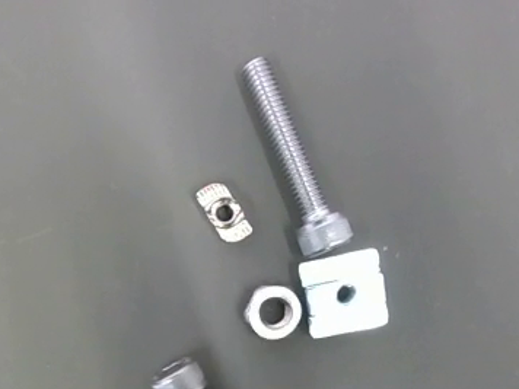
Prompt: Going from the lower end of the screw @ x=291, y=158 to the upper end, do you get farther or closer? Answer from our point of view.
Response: Farther.

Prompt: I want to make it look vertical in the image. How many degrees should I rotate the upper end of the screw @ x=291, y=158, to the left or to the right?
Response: Turn it 24° right.

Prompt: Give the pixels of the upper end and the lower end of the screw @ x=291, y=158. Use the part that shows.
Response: x=249, y=62 and x=331, y=249

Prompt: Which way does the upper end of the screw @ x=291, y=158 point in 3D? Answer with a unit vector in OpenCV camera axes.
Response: x=-0.41, y=-0.90, z=0.16

